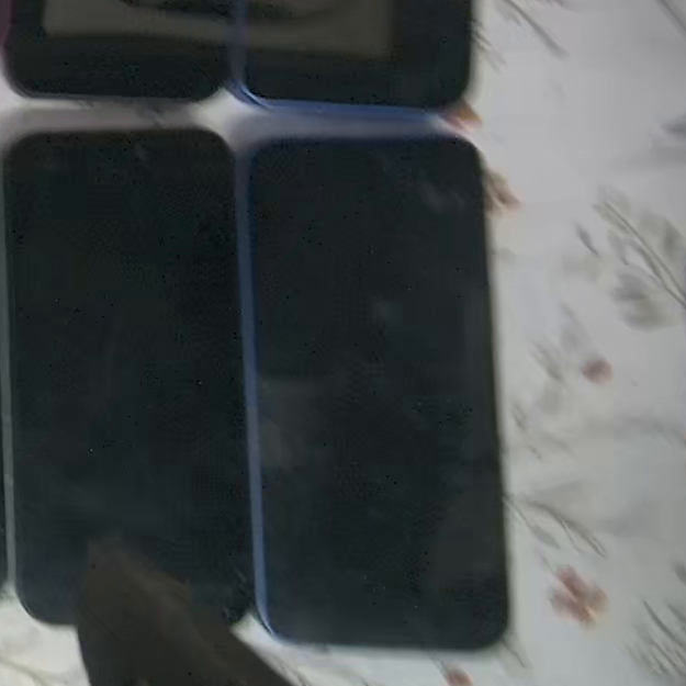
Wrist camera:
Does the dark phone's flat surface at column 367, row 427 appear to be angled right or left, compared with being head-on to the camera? right
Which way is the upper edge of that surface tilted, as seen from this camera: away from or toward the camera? toward the camera
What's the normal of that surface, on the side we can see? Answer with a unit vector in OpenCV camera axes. (0.53, 0.11, -0.84)
